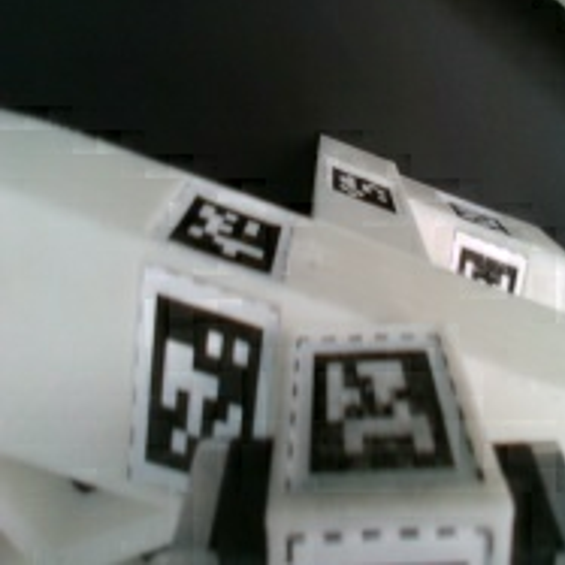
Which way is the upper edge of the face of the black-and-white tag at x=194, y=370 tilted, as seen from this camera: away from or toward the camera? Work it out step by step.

Normal (right, down, forward): [-0.17, 0.29, -0.94]
Result: Toward the camera.

